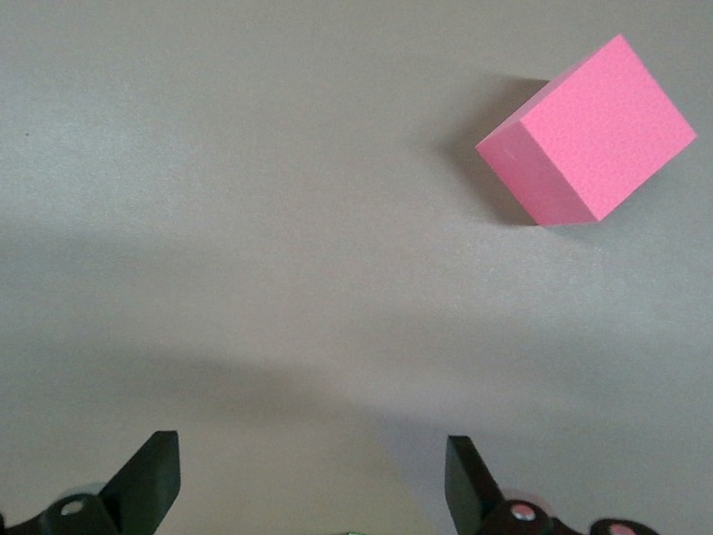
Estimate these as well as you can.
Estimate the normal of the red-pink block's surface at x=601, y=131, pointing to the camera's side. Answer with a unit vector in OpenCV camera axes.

(0.06, 0.03, -1.00)

